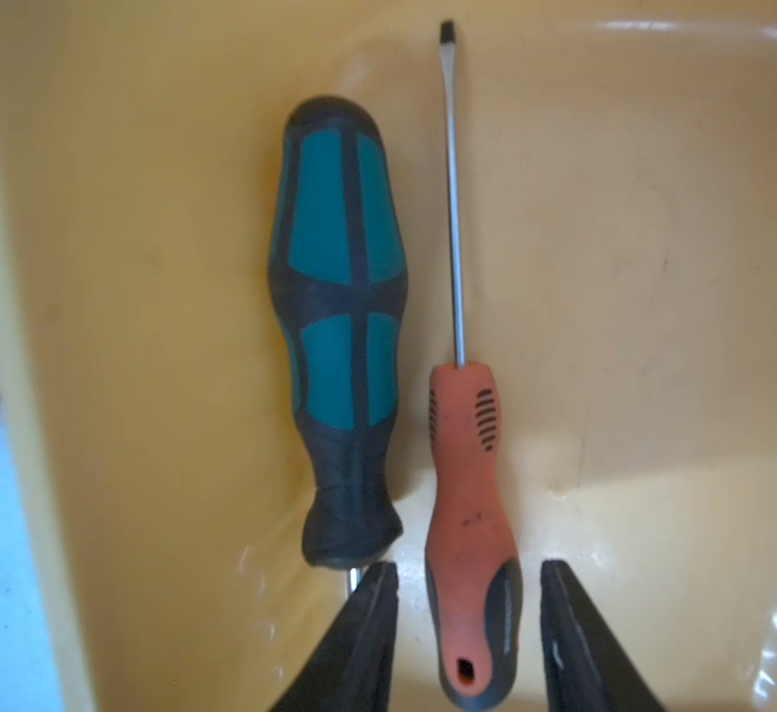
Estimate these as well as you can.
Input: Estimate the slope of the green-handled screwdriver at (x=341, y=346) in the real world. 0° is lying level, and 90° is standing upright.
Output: 3°
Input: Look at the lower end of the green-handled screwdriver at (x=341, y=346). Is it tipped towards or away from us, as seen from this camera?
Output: away
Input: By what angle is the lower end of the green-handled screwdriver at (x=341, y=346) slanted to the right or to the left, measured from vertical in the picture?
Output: right by 3°
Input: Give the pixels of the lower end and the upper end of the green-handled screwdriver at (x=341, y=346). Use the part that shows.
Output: (x=352, y=587) and (x=330, y=96)
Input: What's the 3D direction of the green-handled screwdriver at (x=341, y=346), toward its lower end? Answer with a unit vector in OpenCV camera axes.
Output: [0.02, 0.97, 0.24]
